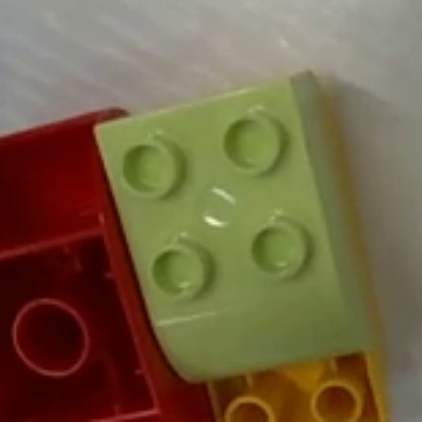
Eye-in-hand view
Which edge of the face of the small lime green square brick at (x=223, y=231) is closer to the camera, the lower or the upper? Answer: Upper
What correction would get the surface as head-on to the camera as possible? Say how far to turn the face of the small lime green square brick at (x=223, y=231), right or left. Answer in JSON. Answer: {"turn": "right", "degrees": 9}
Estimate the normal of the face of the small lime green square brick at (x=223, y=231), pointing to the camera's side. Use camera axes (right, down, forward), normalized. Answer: [-0.16, 0.15, -0.98]
